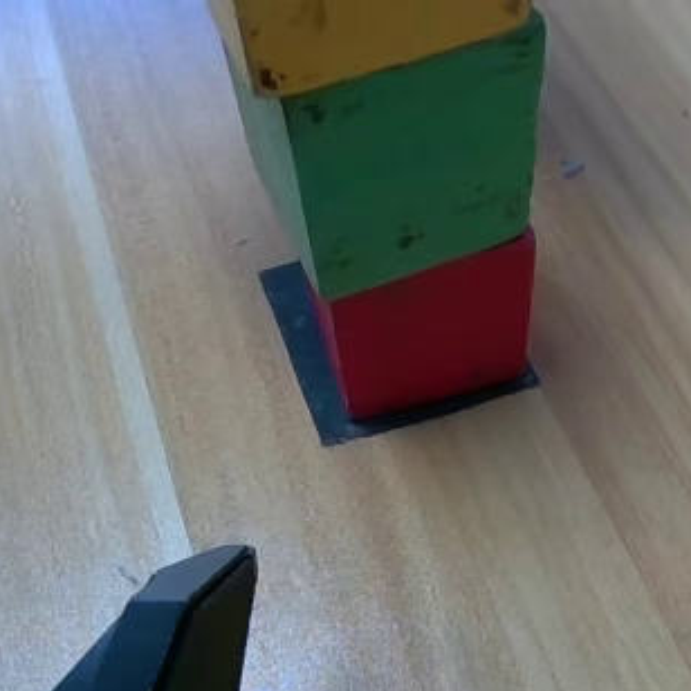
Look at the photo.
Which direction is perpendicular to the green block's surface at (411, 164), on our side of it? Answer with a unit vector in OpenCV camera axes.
x=0.27, y=0.70, z=-0.66

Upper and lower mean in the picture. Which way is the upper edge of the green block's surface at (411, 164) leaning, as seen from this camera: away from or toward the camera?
toward the camera

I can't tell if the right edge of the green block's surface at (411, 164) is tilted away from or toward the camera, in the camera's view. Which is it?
away from the camera

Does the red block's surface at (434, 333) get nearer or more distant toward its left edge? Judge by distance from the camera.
nearer

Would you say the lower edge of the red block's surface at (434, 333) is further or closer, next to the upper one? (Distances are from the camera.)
further

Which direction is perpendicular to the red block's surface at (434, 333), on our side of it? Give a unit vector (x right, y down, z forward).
x=0.22, y=0.70, z=-0.68

